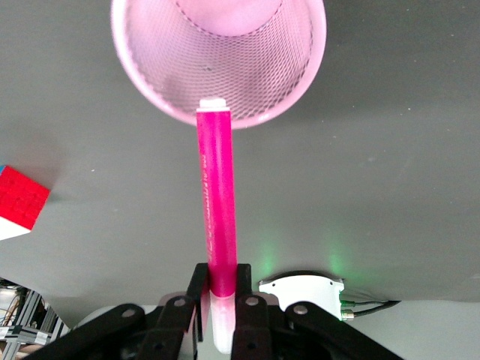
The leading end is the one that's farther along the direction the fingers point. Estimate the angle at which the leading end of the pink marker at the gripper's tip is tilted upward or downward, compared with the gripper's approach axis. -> Down by 74°
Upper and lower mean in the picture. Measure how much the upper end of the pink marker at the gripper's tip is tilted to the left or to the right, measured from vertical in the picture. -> Left by 3°
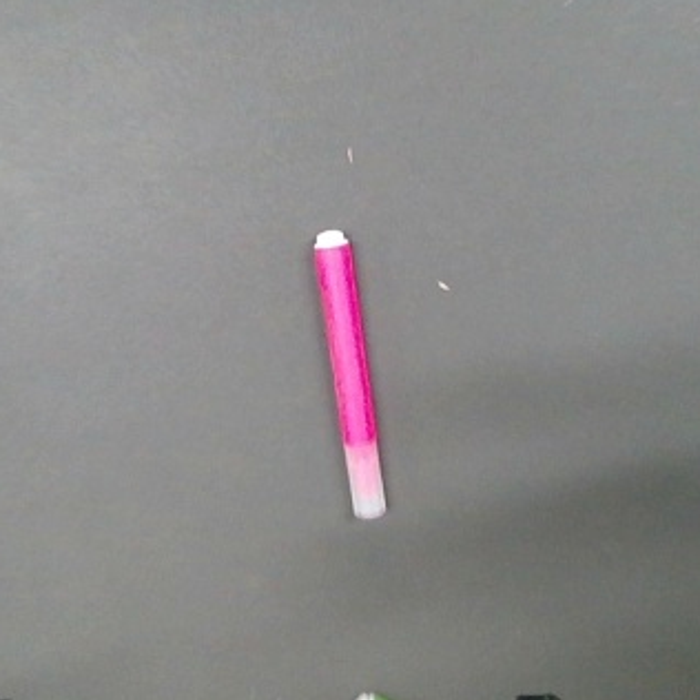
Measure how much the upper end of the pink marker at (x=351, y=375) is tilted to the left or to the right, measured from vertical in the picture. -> Left by 8°
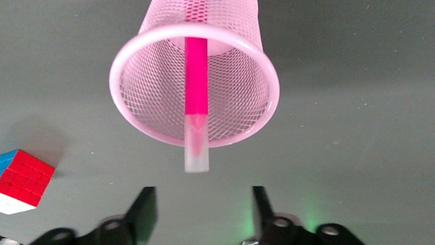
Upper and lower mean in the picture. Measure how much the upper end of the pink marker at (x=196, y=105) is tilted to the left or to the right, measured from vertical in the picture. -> 0°
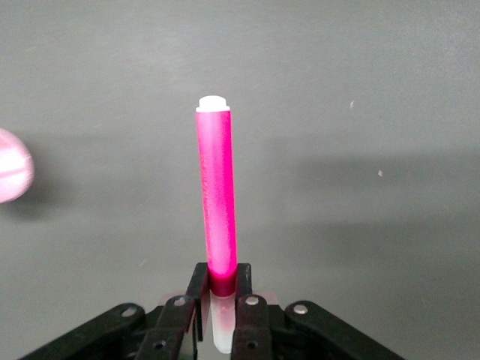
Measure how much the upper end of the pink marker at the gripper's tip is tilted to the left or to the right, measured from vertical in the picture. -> Left by 3°
